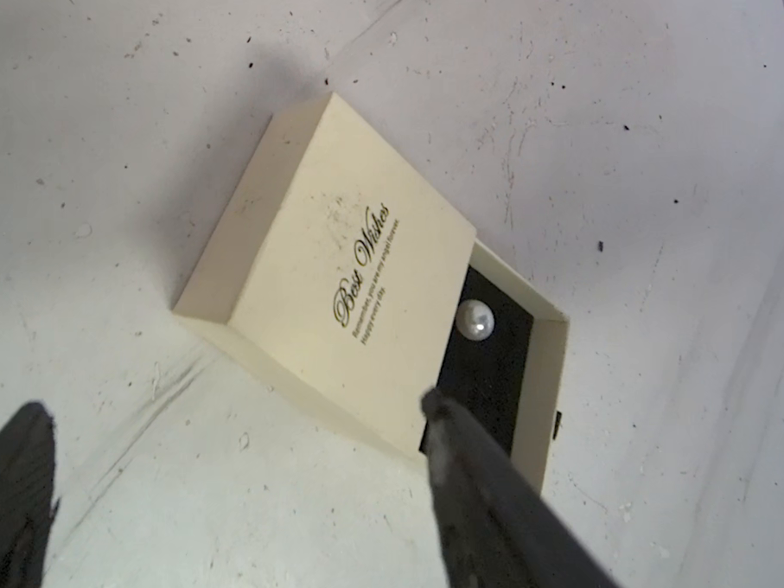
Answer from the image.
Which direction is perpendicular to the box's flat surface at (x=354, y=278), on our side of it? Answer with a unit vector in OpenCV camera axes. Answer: (0.70, 0.00, -0.71)
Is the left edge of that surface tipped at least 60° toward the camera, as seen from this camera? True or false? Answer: False
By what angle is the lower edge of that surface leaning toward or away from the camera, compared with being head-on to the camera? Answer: 1° toward
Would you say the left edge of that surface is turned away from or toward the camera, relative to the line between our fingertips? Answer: Toward
